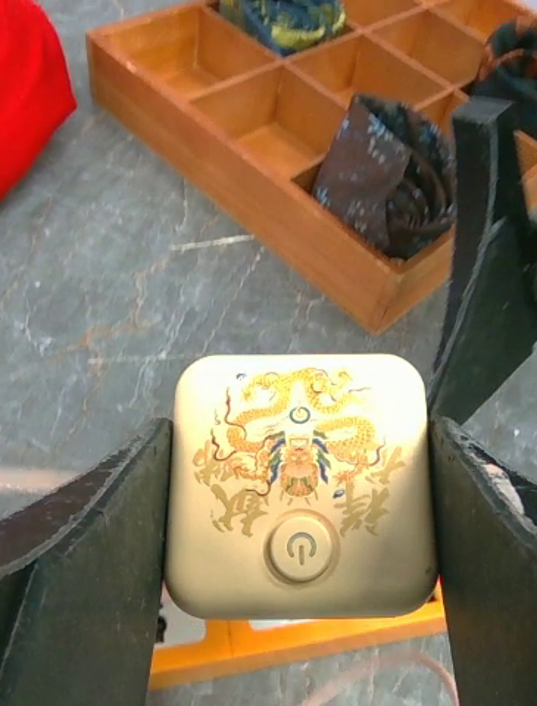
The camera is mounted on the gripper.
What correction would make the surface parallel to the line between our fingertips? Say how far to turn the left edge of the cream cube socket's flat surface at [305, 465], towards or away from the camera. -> turn it 1 degree towards the camera
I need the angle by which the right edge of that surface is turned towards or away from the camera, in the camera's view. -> 2 degrees towards the camera
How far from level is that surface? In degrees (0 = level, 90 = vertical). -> 25 degrees
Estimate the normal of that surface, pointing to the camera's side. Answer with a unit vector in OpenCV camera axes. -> (-0.08, -0.23, -0.97)
